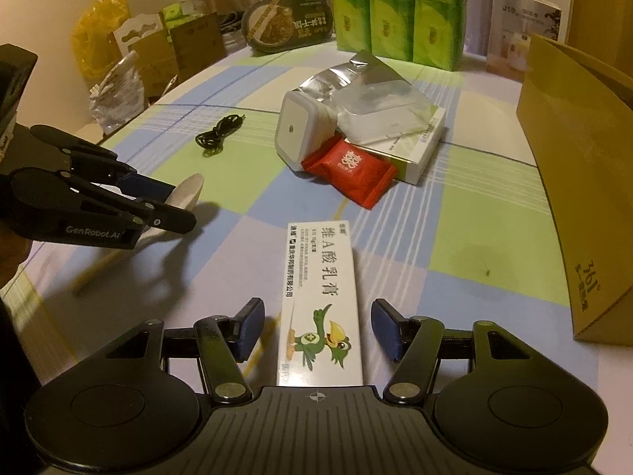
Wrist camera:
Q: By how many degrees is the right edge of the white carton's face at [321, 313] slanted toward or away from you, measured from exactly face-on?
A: 2° toward me
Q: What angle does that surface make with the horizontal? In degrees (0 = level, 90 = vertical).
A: 2°
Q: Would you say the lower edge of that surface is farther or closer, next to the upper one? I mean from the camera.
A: closer
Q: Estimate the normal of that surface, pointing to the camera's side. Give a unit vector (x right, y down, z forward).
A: (-0.05, -0.65, -0.75)
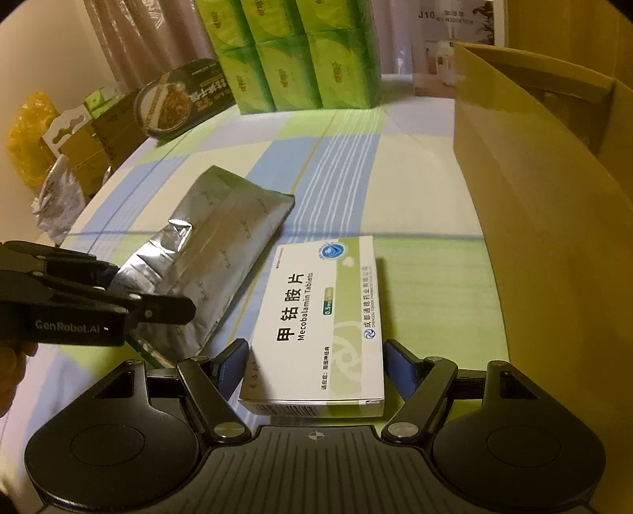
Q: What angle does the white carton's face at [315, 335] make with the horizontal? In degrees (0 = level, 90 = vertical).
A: 6°
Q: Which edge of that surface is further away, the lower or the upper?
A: the upper edge
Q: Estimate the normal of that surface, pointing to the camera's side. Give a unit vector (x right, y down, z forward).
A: (-0.18, -0.71, -0.68)
